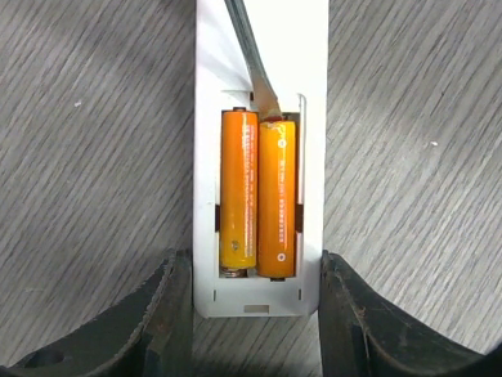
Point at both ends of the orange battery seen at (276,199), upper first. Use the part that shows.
(278,121) and (274,277)
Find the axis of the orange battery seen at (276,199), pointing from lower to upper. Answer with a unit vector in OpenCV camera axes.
[0.03, -1.00, 0.00]
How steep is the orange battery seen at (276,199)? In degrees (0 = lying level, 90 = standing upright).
0°
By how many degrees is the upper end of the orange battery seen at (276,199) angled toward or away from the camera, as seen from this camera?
1° toward
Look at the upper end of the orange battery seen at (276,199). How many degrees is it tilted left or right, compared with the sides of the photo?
2° right
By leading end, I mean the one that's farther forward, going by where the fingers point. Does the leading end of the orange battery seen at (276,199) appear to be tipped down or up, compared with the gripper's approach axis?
up
